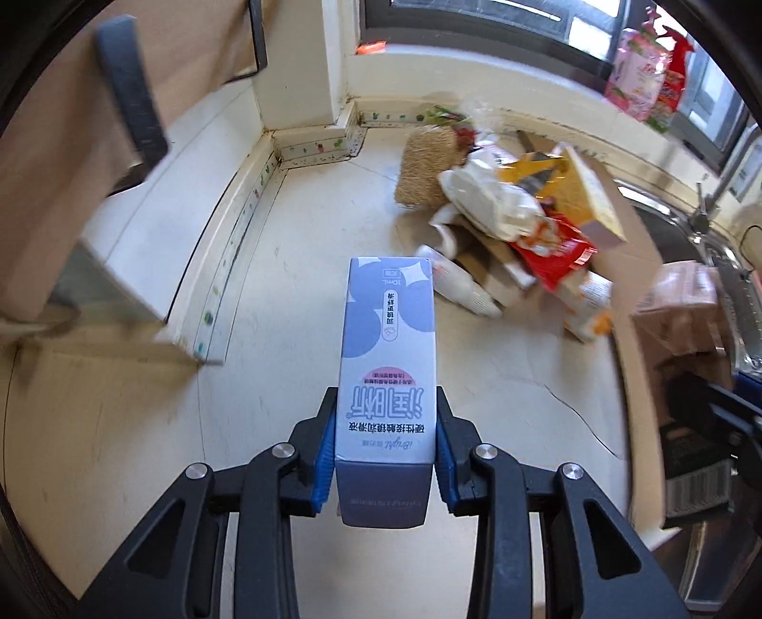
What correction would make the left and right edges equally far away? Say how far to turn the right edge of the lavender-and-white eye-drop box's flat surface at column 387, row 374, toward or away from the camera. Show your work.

Normal (right, down, forward): (-0.06, -0.46, -0.89)
Result: Turn it 2° away from the camera.

